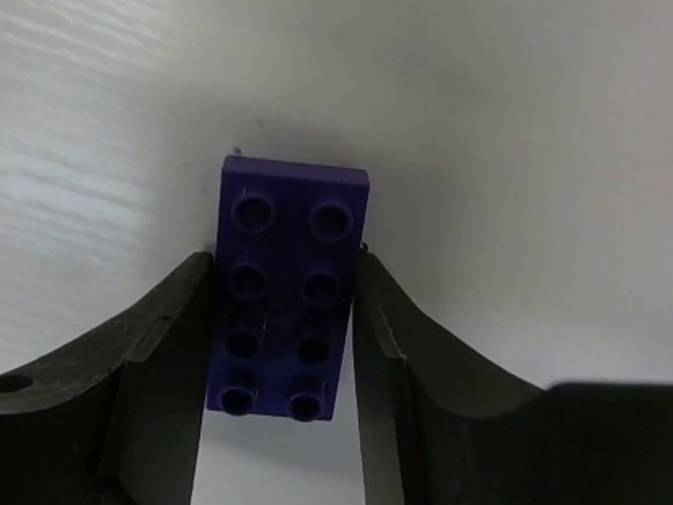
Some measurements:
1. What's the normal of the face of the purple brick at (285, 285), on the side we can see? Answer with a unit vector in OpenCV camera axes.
[0.10, 0.45, -0.89]
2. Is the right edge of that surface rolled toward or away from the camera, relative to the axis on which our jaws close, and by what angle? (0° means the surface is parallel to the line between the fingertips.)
away by 4 degrees
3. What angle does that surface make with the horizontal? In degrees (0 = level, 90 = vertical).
1 degree
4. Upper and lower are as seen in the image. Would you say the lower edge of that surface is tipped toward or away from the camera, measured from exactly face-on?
away
